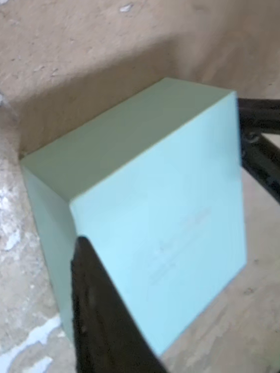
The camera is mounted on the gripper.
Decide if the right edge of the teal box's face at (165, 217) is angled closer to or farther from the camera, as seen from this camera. farther
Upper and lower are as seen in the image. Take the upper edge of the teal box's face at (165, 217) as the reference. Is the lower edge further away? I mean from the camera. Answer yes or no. yes
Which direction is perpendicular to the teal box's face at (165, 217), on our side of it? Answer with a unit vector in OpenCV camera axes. [0.72, 0.35, -0.60]
